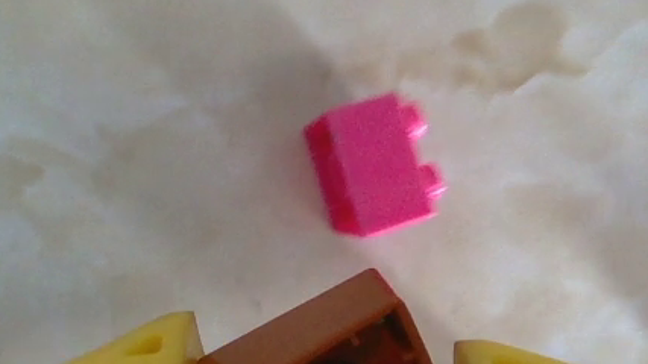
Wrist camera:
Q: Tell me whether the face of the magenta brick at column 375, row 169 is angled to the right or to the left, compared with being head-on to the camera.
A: To the right
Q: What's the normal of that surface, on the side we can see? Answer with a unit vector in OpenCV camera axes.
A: (0.17, -0.06, -0.98)
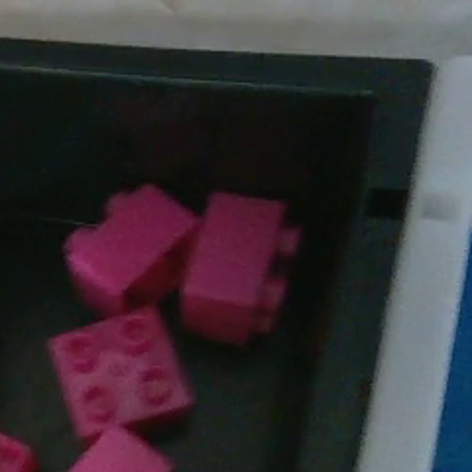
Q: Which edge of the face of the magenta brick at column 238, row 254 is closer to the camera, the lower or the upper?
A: The lower edge
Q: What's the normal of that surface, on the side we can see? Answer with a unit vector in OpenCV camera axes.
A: (0.05, -0.43, -0.90)
